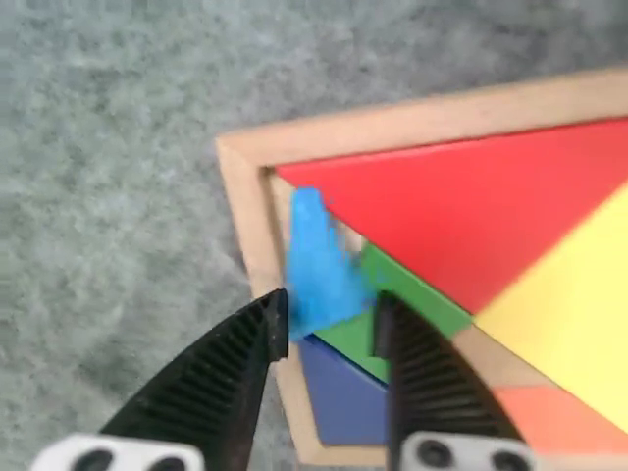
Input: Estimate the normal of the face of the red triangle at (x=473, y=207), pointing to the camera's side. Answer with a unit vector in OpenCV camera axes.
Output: [-0.19, 0.42, -0.89]
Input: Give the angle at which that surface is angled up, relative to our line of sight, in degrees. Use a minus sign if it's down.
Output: -22
